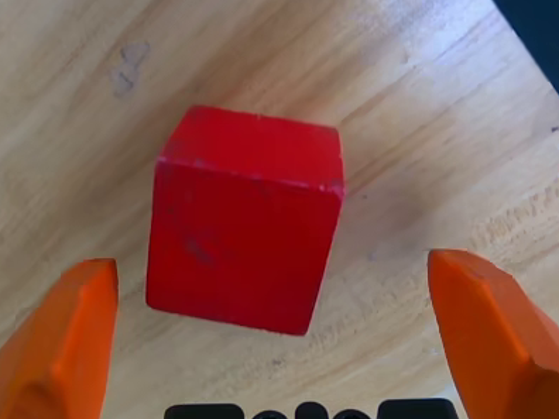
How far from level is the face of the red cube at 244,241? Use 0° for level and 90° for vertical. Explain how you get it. Normal (right, down, forward): [-0.06, 0.44, -0.89]
Up: [-0.06, 0.45, -0.89]
Result: 0 degrees.
